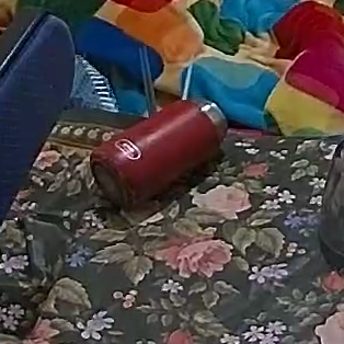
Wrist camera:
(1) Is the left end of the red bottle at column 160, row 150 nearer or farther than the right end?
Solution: Nearer
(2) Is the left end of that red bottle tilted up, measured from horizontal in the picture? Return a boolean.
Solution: False
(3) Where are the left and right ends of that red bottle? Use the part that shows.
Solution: column 98, row 186 and column 221, row 111
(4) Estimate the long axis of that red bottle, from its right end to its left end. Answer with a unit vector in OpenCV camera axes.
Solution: [-0.73, 0.50, -0.47]
